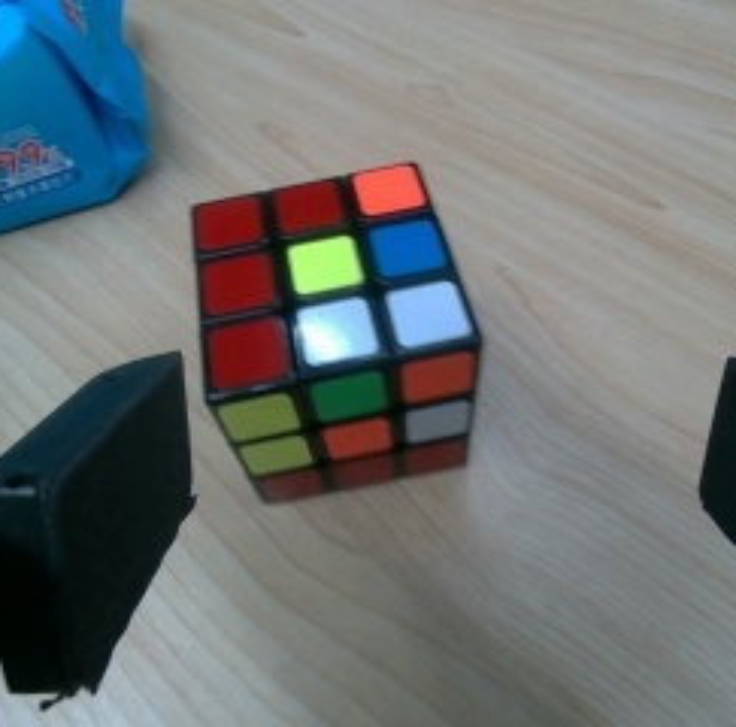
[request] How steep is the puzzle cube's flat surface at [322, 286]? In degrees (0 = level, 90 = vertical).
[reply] 1°
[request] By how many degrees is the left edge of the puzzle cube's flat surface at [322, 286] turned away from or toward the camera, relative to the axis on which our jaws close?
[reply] 4° away from the camera
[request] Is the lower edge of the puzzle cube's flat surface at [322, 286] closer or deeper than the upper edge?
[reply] closer
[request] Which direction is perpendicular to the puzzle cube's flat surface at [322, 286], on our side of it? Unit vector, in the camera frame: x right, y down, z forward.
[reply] x=-0.08, y=-0.53, z=-0.84
